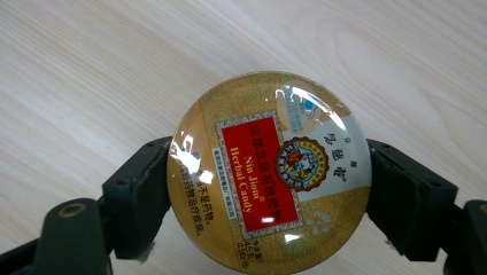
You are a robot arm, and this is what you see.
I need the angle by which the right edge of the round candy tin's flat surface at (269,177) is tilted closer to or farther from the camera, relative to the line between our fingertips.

1° closer to the camera

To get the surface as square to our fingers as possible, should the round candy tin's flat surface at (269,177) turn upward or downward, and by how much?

Turn it 21° downward

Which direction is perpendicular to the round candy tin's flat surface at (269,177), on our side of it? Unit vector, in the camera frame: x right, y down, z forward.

(-0.01, -0.05, -1.00)

